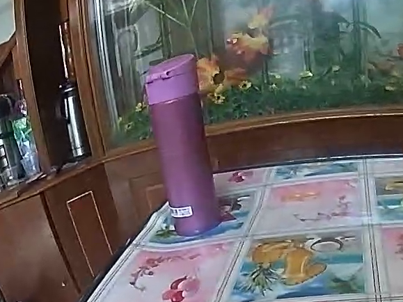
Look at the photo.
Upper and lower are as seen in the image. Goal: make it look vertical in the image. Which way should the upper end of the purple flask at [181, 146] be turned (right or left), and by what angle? Turn it right by 10°.
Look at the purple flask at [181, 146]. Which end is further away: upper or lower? Lower.
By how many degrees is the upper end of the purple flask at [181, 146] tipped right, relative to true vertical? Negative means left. 0
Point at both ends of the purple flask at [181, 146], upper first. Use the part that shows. [168, 58] and [200, 235]
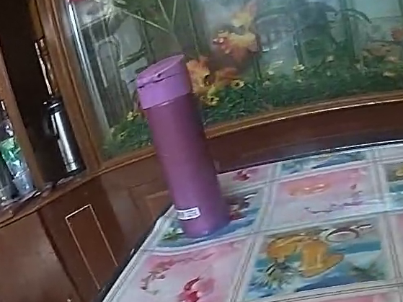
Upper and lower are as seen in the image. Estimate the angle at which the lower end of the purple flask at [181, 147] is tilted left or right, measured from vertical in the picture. Right by 17°.
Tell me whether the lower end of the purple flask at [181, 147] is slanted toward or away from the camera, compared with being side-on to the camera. Away.
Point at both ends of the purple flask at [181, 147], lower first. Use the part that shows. [209, 234] and [157, 60]
